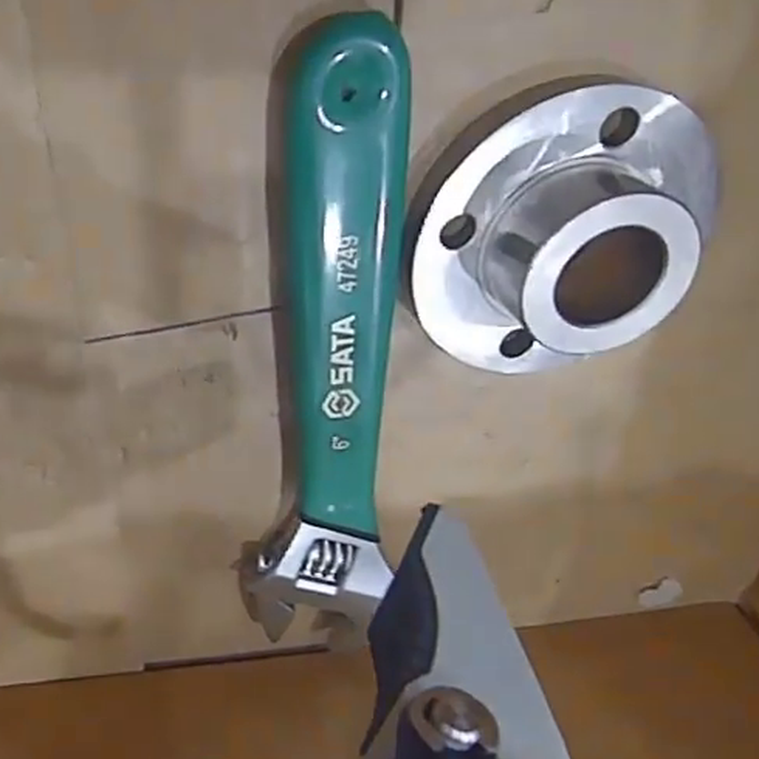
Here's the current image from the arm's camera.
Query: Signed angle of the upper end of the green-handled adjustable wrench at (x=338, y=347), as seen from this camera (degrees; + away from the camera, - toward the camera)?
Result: -33
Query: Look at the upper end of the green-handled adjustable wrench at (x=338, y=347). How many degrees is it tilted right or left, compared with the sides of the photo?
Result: 3° right.
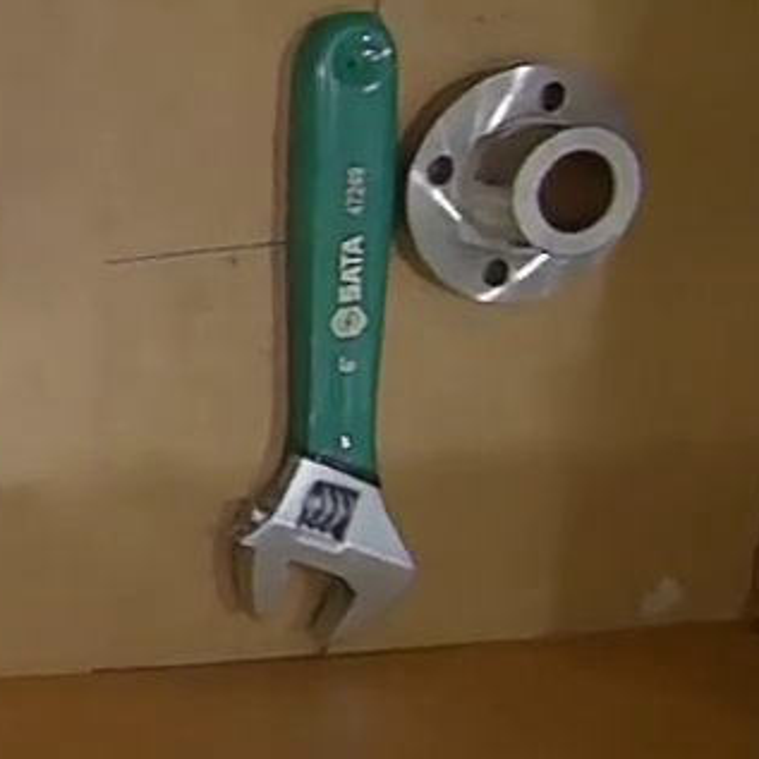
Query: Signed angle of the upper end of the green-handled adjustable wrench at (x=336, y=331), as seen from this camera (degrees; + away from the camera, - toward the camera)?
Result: -12
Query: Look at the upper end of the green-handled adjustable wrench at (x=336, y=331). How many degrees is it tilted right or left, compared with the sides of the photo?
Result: 1° right.
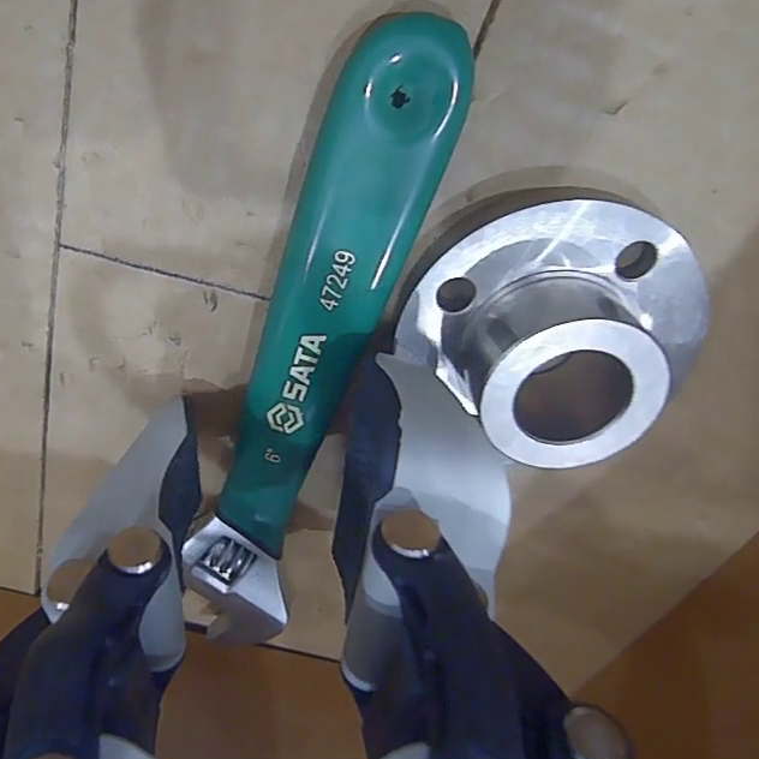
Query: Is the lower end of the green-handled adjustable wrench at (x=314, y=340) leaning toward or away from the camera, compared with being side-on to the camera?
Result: Away.
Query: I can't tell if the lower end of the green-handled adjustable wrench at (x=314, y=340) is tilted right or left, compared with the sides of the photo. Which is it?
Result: Left.
